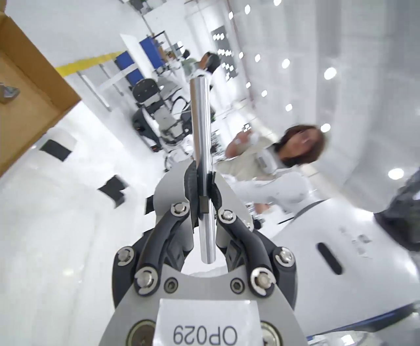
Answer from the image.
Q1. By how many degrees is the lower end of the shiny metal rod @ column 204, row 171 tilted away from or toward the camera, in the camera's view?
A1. 16° away

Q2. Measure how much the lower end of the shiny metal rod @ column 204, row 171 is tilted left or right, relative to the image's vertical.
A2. 3° right

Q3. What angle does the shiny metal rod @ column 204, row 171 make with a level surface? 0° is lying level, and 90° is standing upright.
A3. 23°

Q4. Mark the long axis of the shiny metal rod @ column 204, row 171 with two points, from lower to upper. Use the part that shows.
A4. column 209, row 263 and column 199, row 76

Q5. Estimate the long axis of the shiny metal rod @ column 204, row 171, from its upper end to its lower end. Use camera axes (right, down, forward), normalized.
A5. x=0.04, y=0.98, z=0.21

